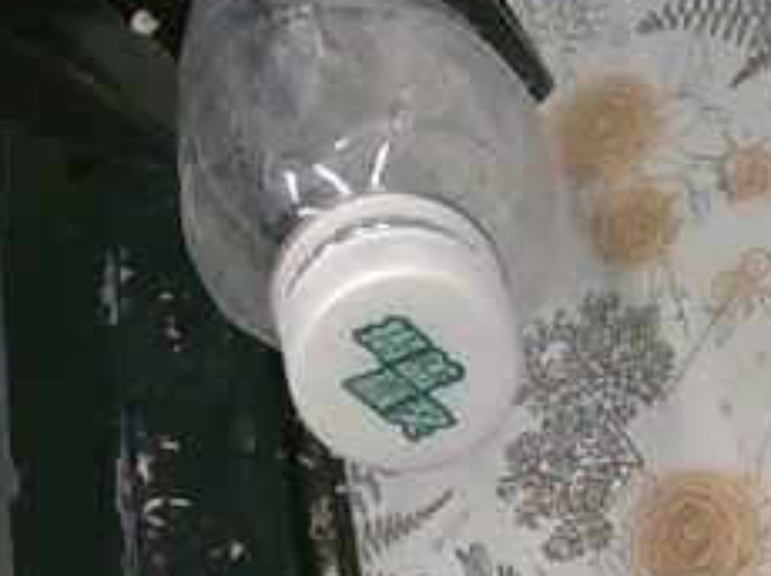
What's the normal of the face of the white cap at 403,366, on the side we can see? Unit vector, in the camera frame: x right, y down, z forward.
(0.06, 0.39, -0.92)
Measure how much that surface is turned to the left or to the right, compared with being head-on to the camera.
To the right by 4 deg.
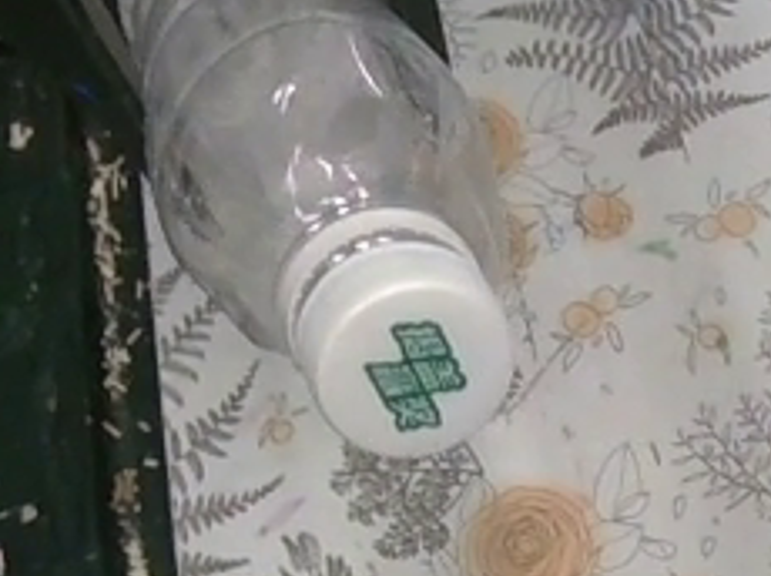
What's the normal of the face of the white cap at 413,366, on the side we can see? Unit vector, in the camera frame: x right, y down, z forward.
(0.20, 0.41, -0.89)
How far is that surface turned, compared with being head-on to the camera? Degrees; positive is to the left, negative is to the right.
-14
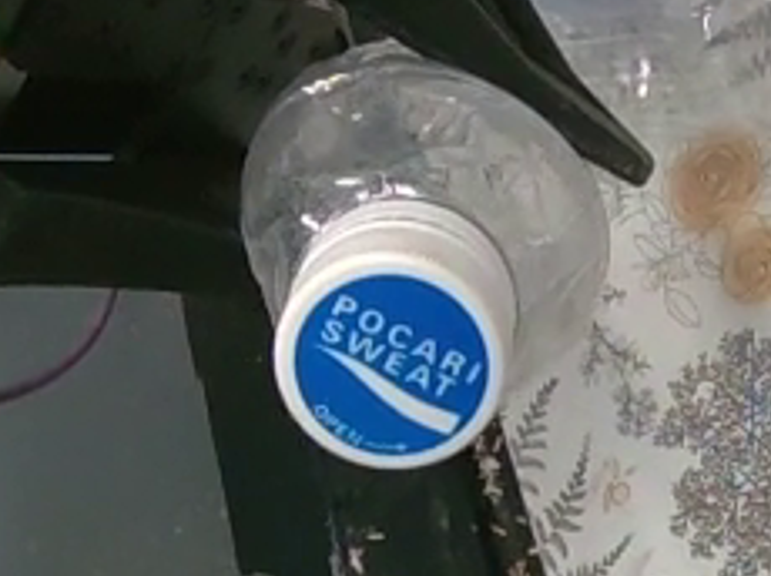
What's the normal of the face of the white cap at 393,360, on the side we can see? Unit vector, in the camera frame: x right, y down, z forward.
(-0.12, 0.23, -0.97)
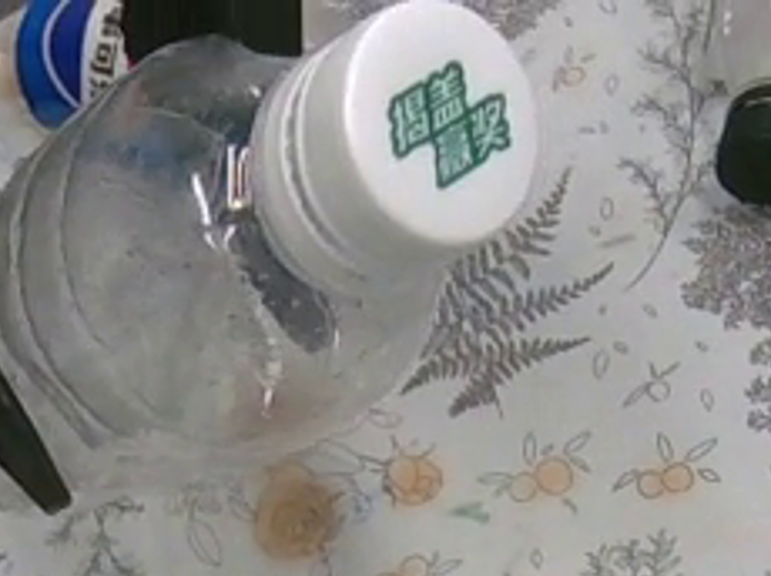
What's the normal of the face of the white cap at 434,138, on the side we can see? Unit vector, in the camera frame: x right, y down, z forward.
(0.46, -0.17, -0.87)
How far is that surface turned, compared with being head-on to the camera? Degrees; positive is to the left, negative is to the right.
-30
